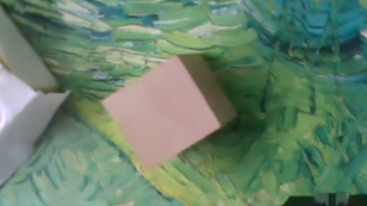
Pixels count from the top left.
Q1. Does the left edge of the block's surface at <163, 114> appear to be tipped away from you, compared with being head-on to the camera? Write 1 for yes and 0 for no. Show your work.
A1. Normal (right, down, forward): x=-0.28, y=0.10, z=-0.95
Result: 1

